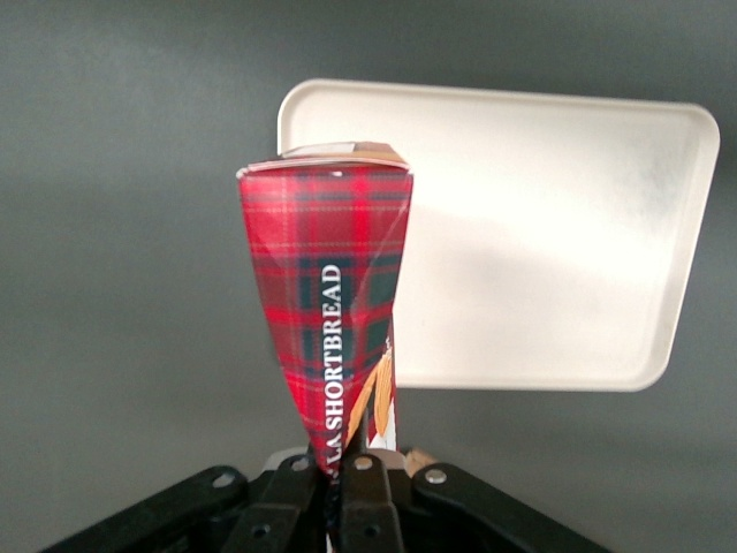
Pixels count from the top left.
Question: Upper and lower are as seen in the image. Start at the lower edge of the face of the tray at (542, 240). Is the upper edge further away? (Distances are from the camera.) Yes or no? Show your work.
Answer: Normal (right, down, forward): (0.05, 0.23, -0.97)
Result: no

